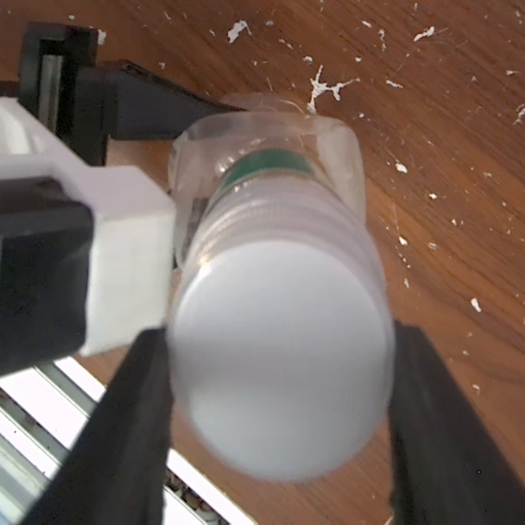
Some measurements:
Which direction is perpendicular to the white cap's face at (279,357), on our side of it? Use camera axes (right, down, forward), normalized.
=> (-0.03, 0.42, -0.91)
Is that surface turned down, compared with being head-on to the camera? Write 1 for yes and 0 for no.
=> 1
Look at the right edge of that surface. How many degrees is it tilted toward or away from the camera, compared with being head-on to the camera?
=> 0°
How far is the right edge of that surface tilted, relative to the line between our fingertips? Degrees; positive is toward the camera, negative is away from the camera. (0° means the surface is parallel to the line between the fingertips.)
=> 2
